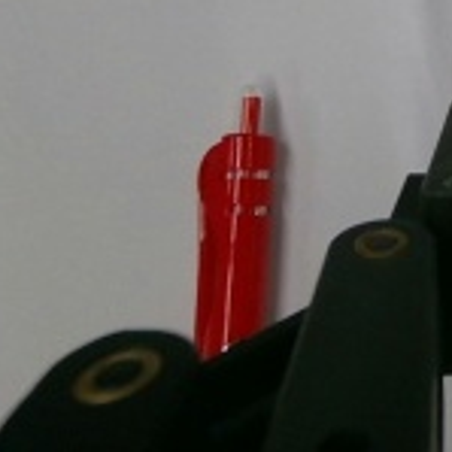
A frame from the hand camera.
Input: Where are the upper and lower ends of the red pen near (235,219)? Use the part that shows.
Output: (248,92) and (222,355)
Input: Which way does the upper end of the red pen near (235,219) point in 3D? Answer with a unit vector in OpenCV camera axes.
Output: [0.06, -1.00, -0.05]
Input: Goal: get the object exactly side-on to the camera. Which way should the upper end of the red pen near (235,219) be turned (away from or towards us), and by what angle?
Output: Turn it away from us by 2°.
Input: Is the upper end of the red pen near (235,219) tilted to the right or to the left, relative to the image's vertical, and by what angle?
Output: Right by 6°.
